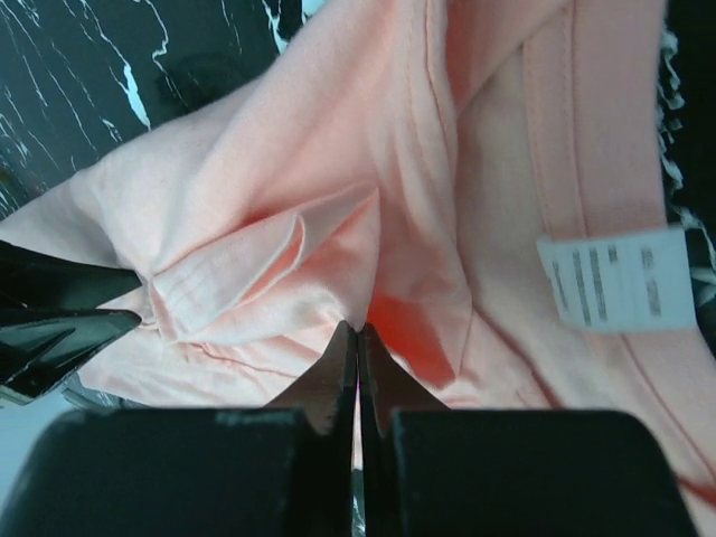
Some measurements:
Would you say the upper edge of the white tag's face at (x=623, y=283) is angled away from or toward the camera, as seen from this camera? Toward the camera.
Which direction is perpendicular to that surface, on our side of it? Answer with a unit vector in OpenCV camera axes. x=-0.54, y=0.49, z=-0.68
